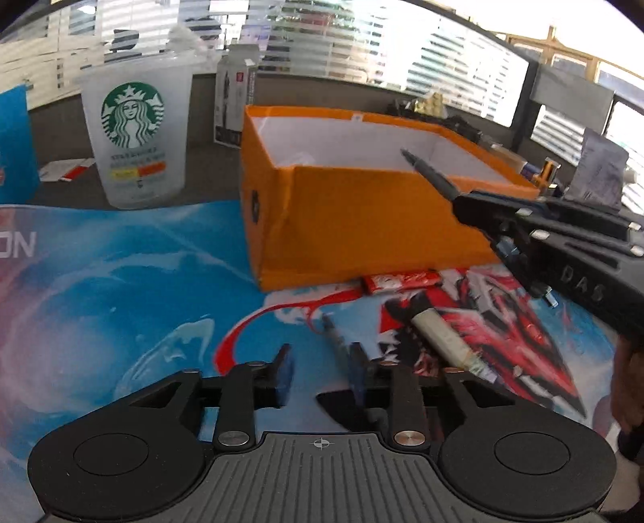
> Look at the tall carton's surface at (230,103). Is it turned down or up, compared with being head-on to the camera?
Down
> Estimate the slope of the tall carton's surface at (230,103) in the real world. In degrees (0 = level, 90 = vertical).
88°
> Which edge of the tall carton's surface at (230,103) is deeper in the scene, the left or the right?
Left
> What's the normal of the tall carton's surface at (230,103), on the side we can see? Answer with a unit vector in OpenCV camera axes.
x=-0.48, y=0.52, z=-0.71
